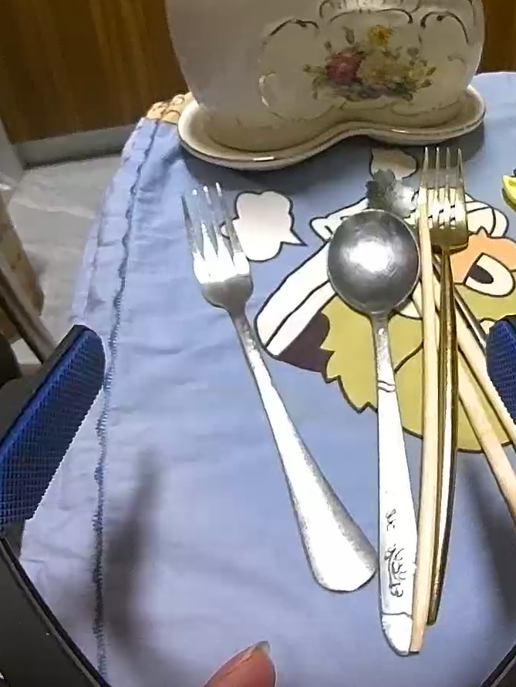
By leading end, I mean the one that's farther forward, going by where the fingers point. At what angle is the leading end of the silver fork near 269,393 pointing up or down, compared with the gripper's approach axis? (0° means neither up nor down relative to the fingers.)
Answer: up by 22 deg
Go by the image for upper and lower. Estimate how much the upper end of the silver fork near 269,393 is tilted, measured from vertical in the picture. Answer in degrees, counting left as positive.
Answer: 21
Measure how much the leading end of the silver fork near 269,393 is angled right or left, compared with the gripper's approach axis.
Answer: left by 21 deg
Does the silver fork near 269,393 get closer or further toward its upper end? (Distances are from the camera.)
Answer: further
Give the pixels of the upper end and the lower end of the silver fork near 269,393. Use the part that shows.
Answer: 196,189 and 354,589
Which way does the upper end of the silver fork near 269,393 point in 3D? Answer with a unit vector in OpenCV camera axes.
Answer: x=-0.29, y=-0.78, z=0.56
